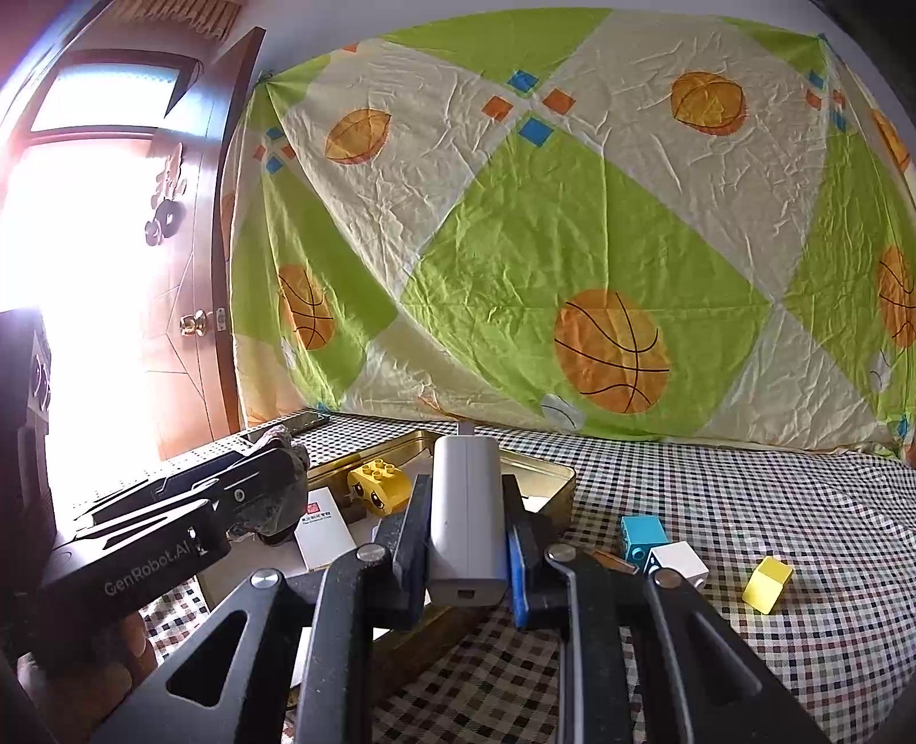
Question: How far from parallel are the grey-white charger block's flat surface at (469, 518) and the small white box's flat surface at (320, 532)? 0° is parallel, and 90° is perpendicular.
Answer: 21 deg

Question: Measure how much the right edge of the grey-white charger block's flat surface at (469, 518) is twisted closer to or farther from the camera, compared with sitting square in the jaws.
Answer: Farther from the camera by 1 deg

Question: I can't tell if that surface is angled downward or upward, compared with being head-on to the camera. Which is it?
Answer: Upward

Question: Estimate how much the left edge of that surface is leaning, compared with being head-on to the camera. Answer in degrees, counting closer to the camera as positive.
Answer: 3

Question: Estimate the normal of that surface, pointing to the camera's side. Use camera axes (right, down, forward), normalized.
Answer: x=0.02, y=-0.73, z=-0.69

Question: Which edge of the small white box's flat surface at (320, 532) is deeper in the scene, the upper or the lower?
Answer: The upper edge

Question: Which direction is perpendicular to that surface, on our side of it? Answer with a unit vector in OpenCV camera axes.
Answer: x=0.12, y=-0.91, z=-0.40

